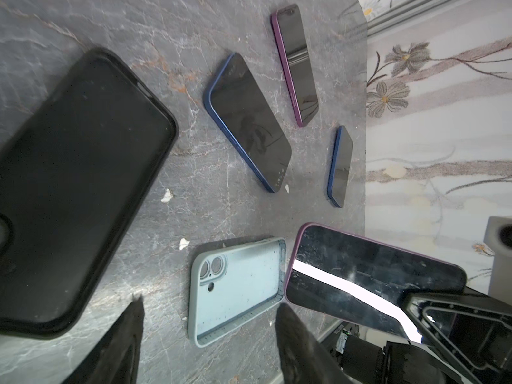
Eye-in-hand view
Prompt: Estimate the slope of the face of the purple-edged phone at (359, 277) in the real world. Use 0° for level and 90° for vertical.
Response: 43°.

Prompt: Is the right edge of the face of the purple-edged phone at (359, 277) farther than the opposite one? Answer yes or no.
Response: Yes.

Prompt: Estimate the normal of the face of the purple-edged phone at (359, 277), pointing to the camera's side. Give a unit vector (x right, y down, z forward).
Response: x=0.19, y=0.06, z=-0.98

